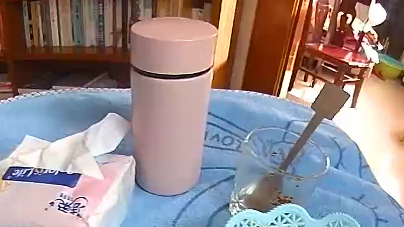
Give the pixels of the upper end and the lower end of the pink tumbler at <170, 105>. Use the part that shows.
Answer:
<173, 17> and <169, 194>
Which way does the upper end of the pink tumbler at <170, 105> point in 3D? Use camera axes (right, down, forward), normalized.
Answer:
[0.07, -0.84, -0.54]
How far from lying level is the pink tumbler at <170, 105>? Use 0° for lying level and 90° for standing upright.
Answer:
87 deg
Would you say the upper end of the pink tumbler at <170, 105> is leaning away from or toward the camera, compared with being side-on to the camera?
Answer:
toward
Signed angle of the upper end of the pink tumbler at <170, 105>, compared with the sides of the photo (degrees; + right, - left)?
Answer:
1
